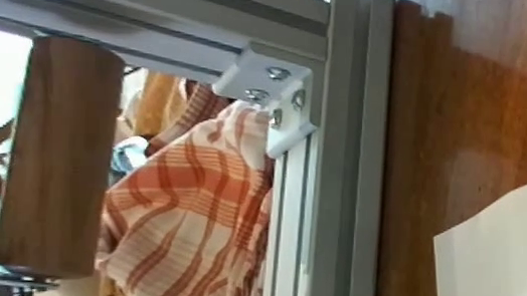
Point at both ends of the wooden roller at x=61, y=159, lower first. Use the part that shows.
x=39, y=277 and x=82, y=41
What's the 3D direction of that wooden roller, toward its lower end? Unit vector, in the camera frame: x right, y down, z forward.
x=-0.15, y=0.96, z=-0.23
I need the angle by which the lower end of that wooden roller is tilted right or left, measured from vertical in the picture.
Left by 10°.
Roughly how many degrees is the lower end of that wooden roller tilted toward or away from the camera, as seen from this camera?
Toward by 11°.
